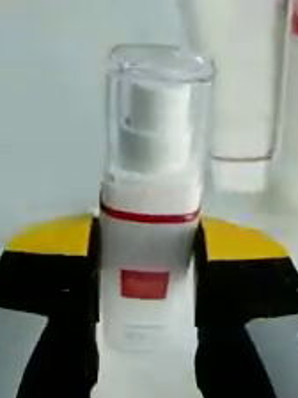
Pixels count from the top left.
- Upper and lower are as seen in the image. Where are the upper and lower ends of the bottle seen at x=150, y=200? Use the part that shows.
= x=161, y=45 and x=139, y=352
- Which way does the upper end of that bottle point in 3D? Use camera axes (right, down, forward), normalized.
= (0.05, -0.81, -0.58)
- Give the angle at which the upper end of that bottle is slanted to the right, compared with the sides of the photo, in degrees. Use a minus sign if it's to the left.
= 4
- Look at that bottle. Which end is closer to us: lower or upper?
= upper
